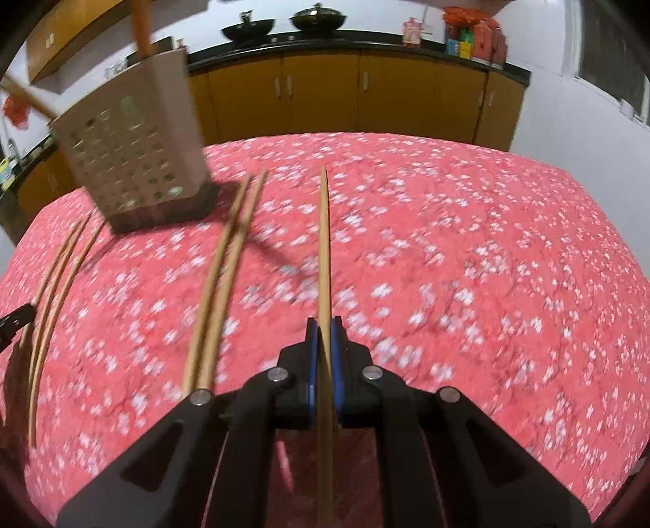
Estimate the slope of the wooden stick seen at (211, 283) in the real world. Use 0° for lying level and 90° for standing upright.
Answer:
0 degrees.
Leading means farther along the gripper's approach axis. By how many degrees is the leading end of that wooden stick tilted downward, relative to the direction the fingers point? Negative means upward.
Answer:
-36
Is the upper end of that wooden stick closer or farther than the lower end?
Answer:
Farther.
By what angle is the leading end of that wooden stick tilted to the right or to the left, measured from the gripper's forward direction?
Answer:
2 degrees left.
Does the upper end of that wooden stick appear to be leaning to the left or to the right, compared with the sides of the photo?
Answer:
Right.
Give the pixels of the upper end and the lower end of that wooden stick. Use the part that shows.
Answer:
(249, 174) and (187, 396)
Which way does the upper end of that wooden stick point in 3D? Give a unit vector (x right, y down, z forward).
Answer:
(-0.03, -0.77, 0.64)
